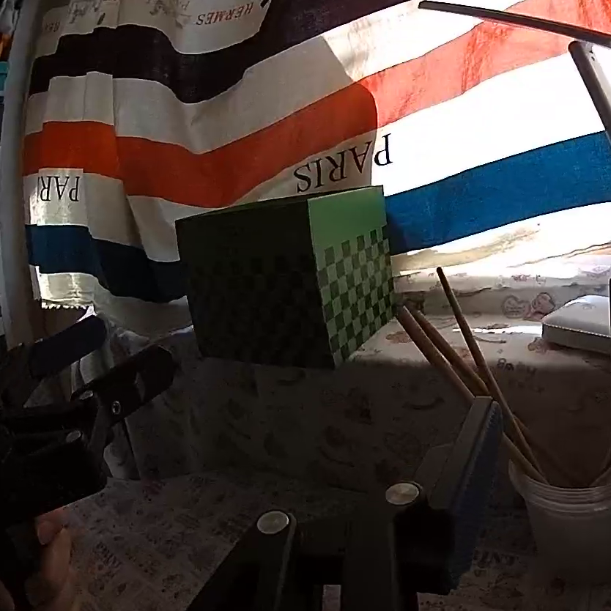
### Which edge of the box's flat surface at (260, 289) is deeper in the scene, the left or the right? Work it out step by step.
Normal (right, down, forward): [-0.56, 0.32, -0.76]
Result: Left.

